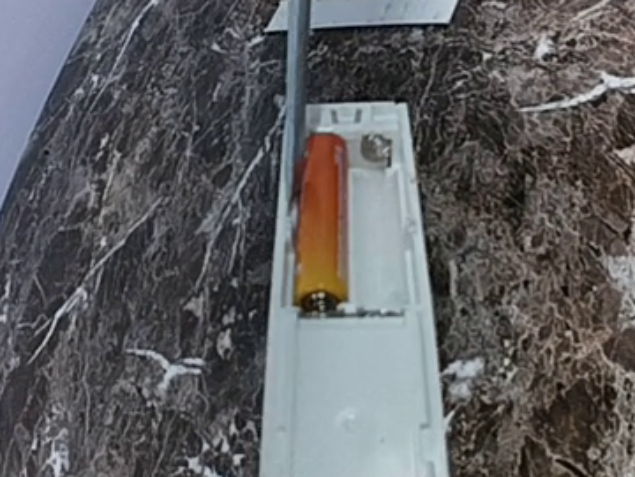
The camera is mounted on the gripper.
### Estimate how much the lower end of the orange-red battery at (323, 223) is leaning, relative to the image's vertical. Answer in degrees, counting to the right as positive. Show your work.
Ends: lower (320, 312); upper (327, 134)
Result: -2

